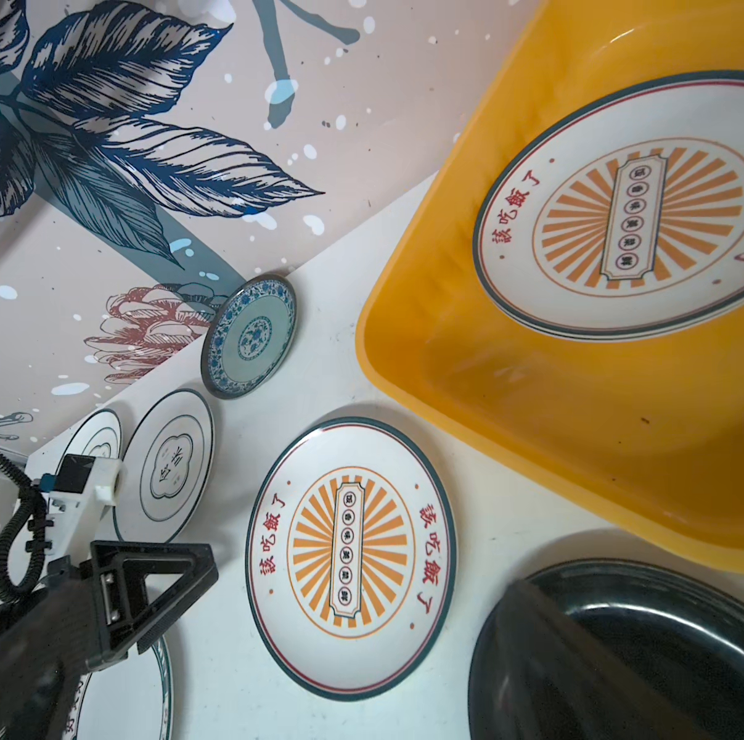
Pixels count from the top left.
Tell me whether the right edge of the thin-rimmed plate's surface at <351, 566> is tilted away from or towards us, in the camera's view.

Towards

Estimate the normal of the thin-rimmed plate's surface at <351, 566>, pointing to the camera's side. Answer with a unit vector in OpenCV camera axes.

[-0.50, -0.39, -0.78]

